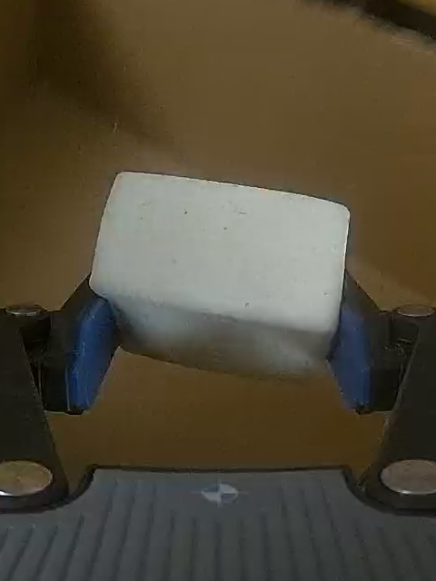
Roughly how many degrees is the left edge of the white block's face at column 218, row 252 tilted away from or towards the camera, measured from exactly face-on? 3° away from the camera
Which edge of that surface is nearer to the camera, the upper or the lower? the lower edge
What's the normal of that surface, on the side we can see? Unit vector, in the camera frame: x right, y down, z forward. [-0.05, -0.36, -0.93]
